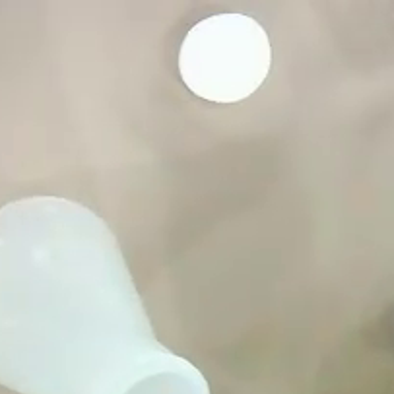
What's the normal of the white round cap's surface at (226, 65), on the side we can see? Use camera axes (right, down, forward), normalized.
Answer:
x=0.47, y=0.21, z=-0.86
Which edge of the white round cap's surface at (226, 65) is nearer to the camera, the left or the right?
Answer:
Left.
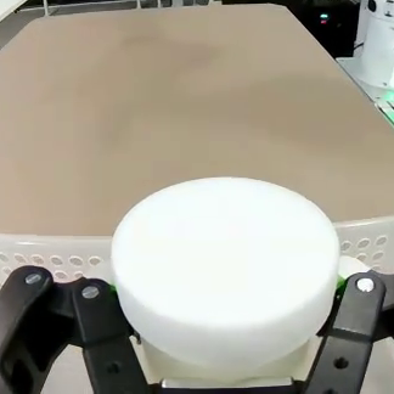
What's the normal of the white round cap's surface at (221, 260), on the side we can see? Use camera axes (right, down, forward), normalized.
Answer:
x=-0.07, y=-0.76, z=-0.64
